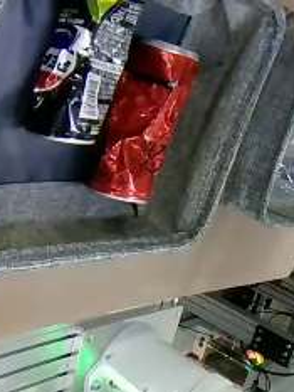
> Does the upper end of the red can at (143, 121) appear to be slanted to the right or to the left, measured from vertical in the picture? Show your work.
Ends: upper (171, 45); lower (119, 199)
Result: right
